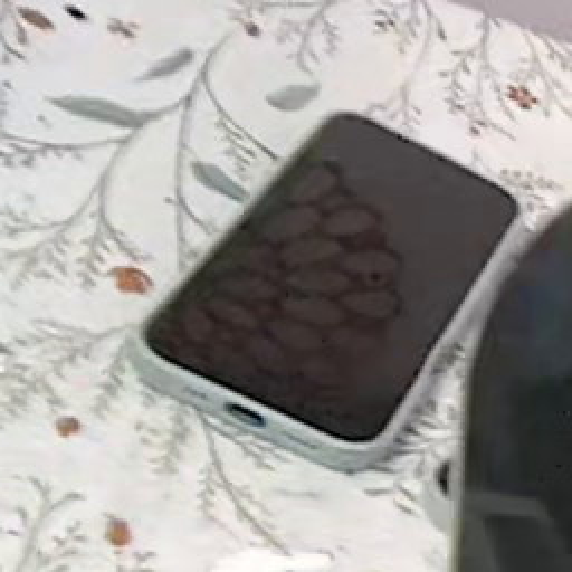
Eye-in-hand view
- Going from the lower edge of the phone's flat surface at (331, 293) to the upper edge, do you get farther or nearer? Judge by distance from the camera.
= Farther
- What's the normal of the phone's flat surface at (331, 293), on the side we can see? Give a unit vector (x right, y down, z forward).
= x=0.22, y=-0.72, z=-0.66
